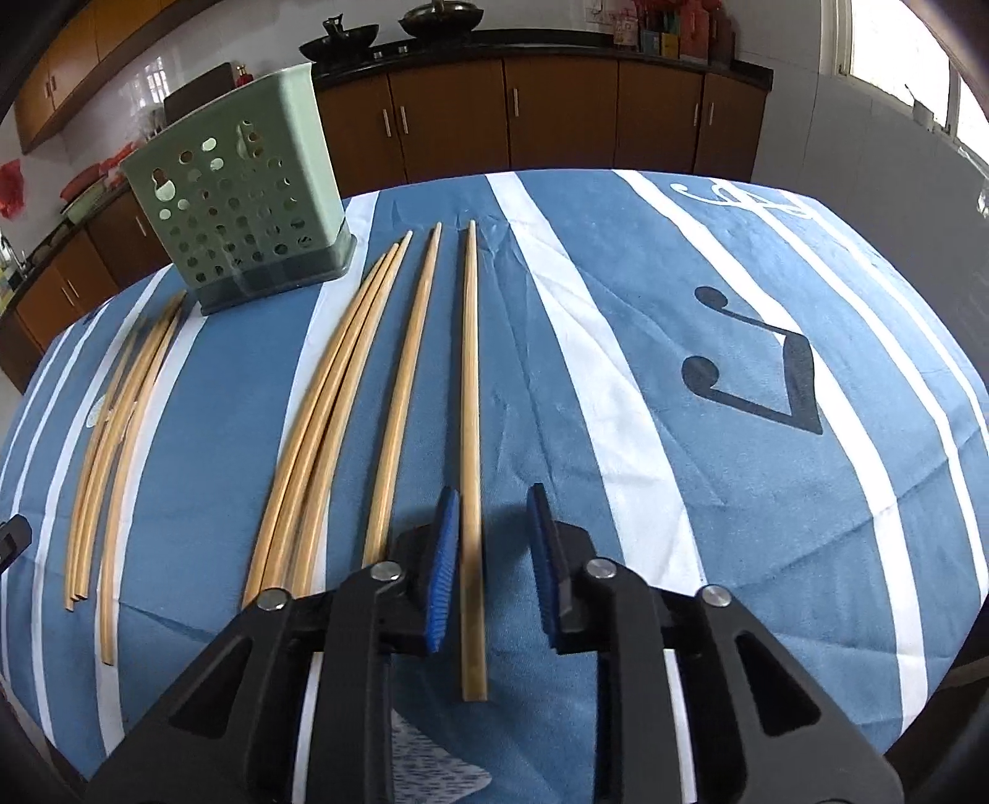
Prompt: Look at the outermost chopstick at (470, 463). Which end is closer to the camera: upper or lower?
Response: Lower

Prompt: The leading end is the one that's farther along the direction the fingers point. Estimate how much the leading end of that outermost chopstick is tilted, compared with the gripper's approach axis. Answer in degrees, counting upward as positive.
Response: 39

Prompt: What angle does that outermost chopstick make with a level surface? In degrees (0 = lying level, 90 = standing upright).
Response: 1 deg

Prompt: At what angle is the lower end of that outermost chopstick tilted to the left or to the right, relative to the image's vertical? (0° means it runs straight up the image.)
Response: 0 deg

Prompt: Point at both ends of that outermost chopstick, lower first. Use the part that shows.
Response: (475, 701) and (471, 221)

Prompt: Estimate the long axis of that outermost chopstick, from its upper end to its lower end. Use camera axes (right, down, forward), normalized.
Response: [0.04, 0.81, -0.58]

